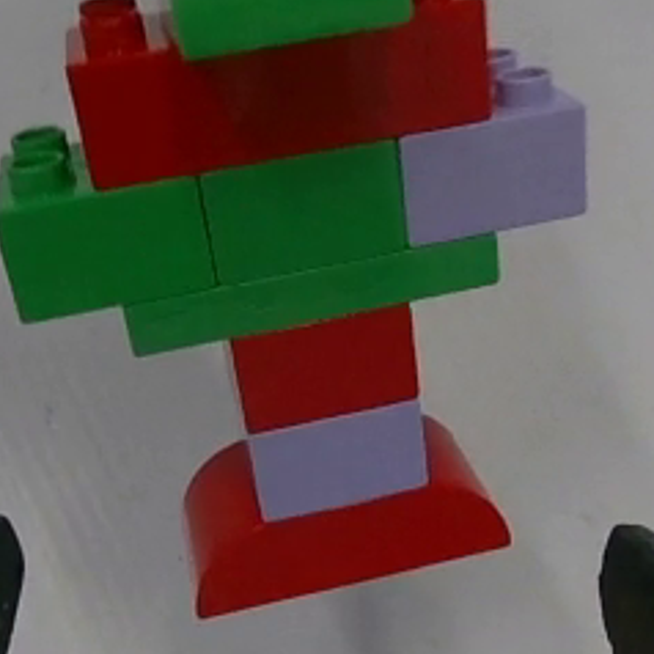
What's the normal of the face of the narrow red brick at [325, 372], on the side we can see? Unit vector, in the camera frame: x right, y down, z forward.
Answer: [0.20, 0.40, -0.89]
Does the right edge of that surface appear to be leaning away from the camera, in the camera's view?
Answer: yes
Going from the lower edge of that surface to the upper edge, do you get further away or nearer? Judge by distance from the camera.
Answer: nearer
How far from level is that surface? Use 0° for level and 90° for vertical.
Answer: 42°
